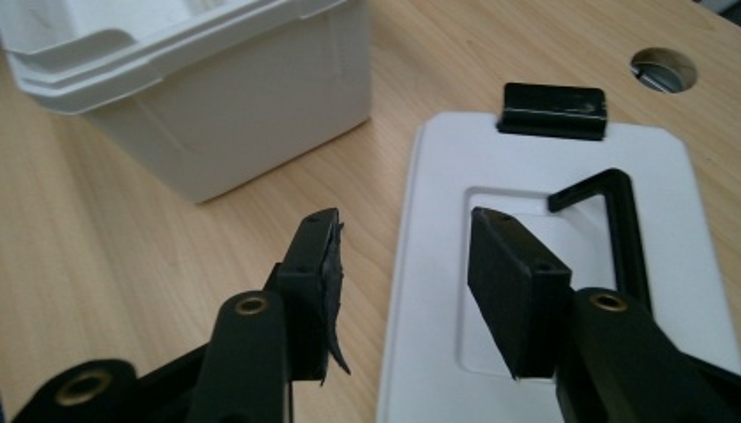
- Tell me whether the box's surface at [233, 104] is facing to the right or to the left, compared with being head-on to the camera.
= Right
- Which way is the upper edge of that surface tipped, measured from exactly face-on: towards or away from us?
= Towards
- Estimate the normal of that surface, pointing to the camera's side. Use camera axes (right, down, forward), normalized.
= [0.50, 0.79, -0.34]
